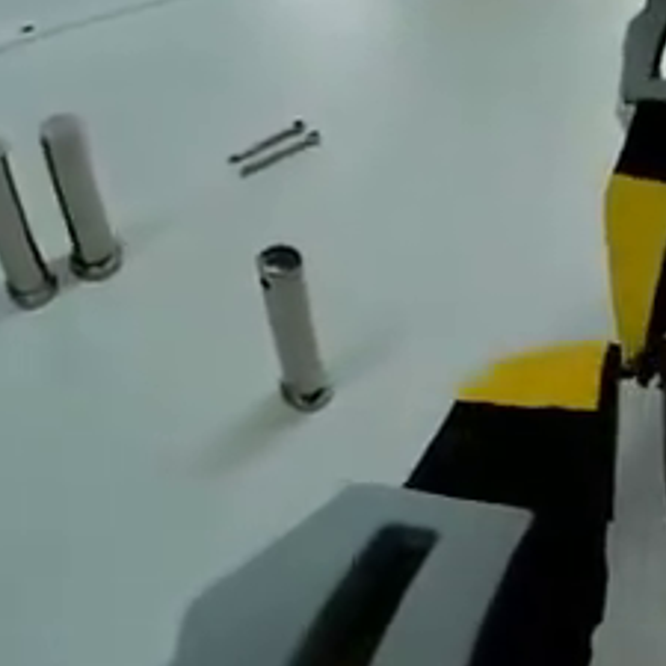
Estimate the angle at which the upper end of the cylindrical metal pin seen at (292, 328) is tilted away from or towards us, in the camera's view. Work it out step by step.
Ends: upper (276, 246); lower (312, 410)
Axis, lower to upper (right, down, forward): [-0.08, -0.64, -0.77]
Result: 50 deg towards.

